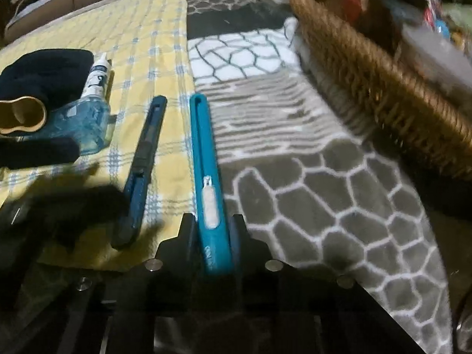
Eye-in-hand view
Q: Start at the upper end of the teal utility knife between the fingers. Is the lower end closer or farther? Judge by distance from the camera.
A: Closer
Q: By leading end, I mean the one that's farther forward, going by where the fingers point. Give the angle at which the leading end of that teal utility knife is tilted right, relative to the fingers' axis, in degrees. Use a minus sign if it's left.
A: -8
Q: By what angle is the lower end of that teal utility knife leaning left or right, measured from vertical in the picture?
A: 7° right
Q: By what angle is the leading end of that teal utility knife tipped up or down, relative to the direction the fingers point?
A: 37° up
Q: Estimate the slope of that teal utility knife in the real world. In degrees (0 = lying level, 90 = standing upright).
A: 4°
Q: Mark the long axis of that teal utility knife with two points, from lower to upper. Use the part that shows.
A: (219, 274) and (197, 93)
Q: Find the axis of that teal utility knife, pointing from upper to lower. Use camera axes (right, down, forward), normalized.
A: (0.17, 0.83, -0.54)
